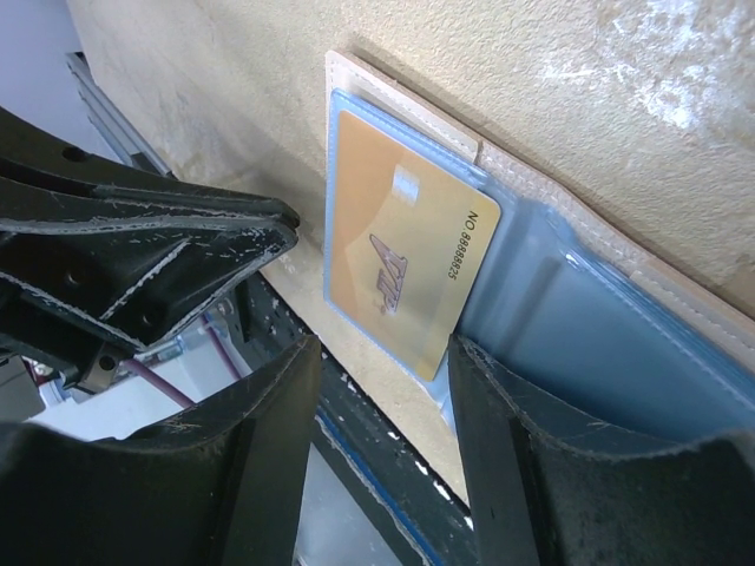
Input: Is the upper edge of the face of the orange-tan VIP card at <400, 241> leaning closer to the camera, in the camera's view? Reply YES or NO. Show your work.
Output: Normal (right, down, forward): x=-0.72, y=0.44, z=-0.53
Result: YES
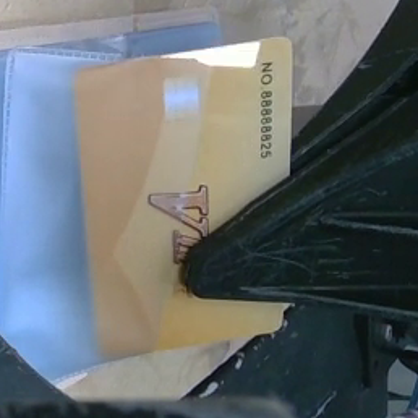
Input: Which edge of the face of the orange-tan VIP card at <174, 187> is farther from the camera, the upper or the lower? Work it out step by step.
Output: Normal (right, down, forward): x=0.42, y=0.39, z=-0.82
Result: The lower edge
